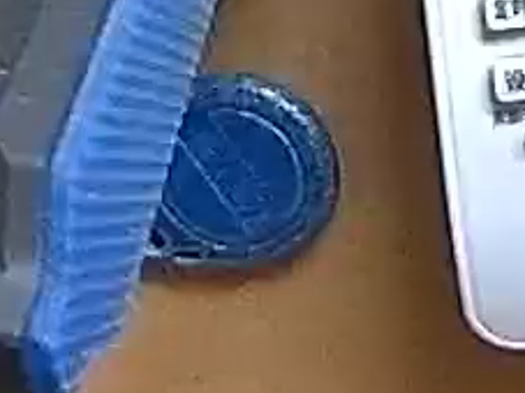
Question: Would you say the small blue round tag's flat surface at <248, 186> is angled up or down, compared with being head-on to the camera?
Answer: down

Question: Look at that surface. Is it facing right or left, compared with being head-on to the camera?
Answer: left

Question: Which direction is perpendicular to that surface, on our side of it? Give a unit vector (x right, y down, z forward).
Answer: x=-0.17, y=0.30, z=-0.94

